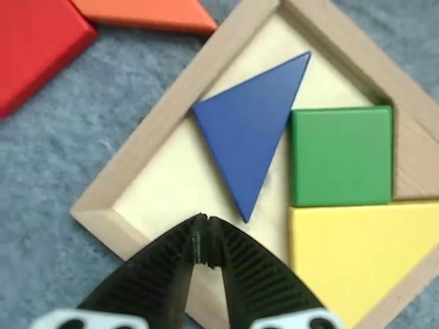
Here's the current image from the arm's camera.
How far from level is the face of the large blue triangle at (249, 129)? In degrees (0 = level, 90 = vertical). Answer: 2 deg
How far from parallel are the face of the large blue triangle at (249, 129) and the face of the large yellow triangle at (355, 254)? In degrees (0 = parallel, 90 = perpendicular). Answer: 1 deg
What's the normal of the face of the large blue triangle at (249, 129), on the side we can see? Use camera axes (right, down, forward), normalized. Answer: (-0.05, 0.08, -1.00)
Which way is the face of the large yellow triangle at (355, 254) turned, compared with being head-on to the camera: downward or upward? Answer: Down
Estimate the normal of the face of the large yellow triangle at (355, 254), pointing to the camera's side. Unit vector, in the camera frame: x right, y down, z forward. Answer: (-0.06, 0.09, -0.99)
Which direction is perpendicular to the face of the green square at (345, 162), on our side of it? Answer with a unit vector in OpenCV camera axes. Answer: (-0.04, 0.08, -1.00)
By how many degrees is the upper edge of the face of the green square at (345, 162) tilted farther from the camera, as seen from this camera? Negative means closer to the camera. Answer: -4
